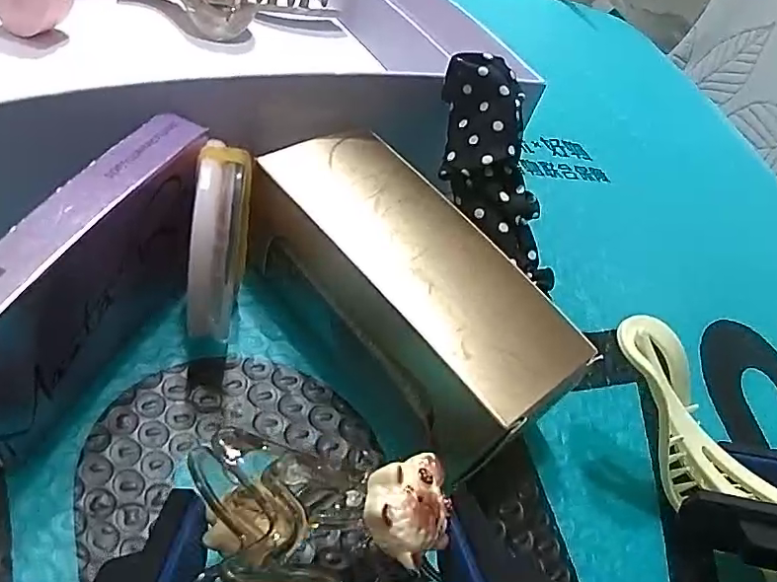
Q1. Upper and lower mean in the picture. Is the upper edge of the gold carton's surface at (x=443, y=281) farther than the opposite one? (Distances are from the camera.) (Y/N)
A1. Y

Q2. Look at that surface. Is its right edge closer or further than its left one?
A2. further

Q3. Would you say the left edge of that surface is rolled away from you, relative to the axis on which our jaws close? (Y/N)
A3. N

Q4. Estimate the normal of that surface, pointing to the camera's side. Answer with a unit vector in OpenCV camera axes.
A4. [0.31, -0.64, -0.70]

